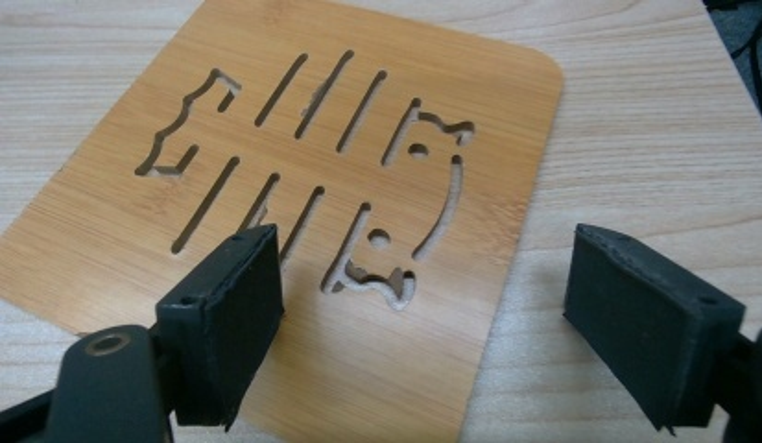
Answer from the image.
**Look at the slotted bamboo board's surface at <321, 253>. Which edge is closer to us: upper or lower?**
lower

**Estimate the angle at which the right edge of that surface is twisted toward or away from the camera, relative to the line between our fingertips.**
toward by 3 degrees

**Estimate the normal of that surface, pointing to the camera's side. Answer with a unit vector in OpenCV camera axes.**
(-0.06, -0.42, -0.91)

